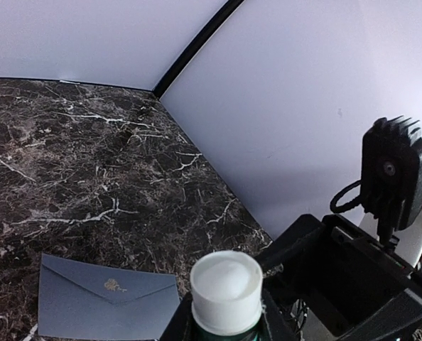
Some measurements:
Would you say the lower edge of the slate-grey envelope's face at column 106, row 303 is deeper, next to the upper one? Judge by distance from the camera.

nope

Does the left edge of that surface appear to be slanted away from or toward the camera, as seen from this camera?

toward the camera

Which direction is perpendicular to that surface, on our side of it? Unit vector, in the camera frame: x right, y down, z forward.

[0.64, -0.61, -0.47]

